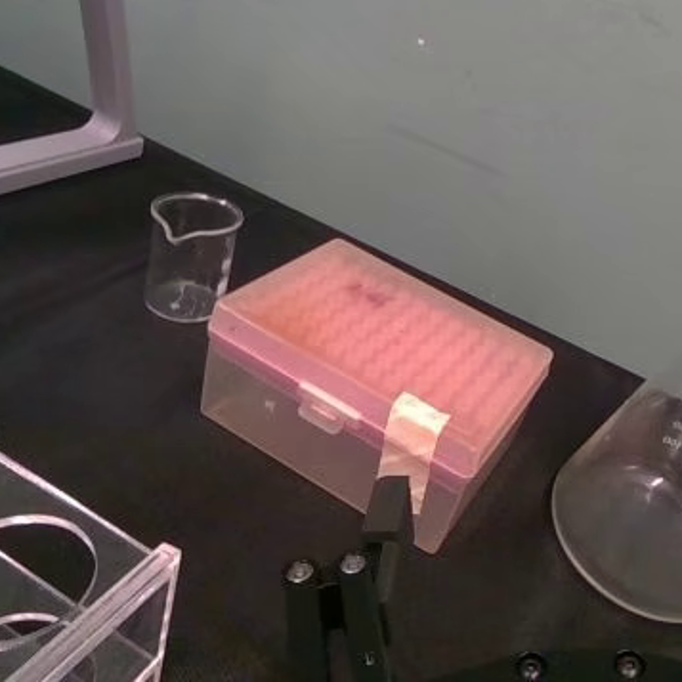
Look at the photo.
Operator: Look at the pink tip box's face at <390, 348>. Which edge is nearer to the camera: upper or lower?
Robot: Lower.
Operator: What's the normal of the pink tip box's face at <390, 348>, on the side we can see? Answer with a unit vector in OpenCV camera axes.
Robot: x=0.20, y=-0.76, z=-0.62
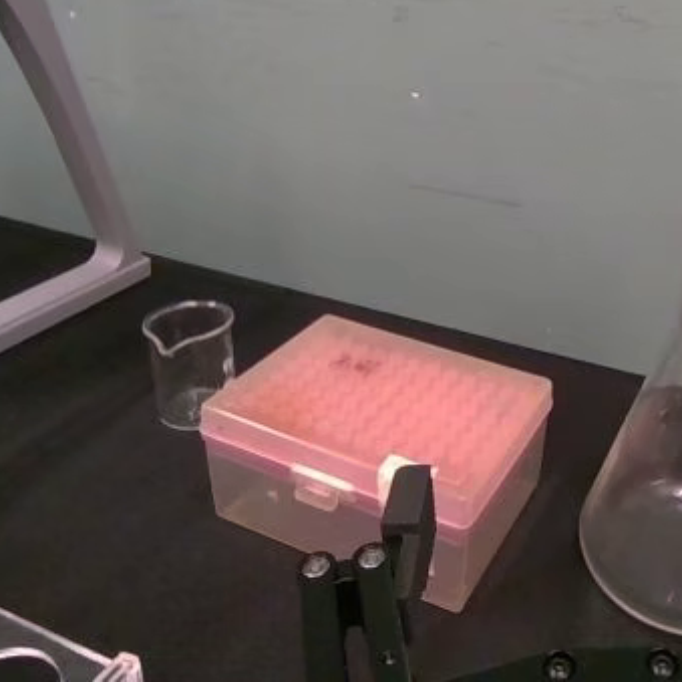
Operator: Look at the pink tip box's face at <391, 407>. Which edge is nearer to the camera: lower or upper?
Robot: Lower.
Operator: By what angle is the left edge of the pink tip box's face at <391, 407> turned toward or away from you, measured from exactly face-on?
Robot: Away by 1 deg.
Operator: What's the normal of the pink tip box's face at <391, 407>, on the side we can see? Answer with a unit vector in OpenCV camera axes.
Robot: x=-0.04, y=-0.82, z=-0.57
